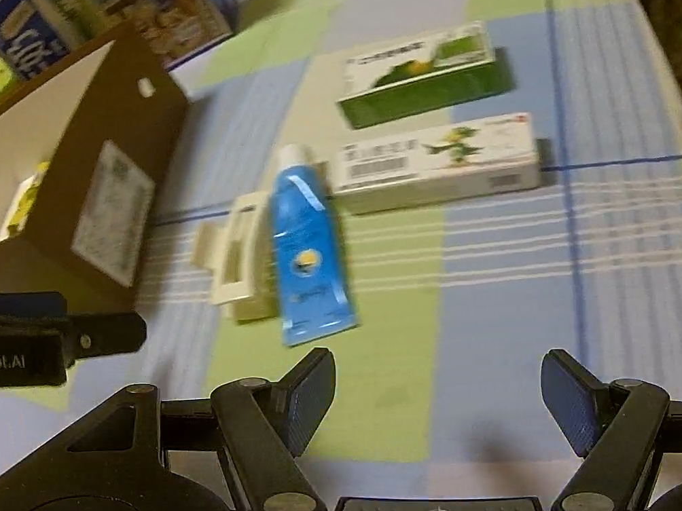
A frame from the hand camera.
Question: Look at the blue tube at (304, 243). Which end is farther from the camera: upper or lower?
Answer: The upper end

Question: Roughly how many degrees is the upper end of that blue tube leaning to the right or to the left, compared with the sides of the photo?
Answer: To the left by 8 degrees

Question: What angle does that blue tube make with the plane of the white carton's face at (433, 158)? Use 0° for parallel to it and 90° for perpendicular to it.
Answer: 6 degrees

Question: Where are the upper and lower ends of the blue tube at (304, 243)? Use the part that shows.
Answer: (292, 144) and (321, 341)

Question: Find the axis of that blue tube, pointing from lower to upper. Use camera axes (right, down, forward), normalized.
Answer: (-0.17, -0.90, 0.41)

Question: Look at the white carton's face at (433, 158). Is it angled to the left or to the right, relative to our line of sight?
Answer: To the left

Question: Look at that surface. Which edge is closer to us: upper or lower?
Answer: The lower edge

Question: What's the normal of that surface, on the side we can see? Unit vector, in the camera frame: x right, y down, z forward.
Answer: (-0.42, -0.41, -0.81)

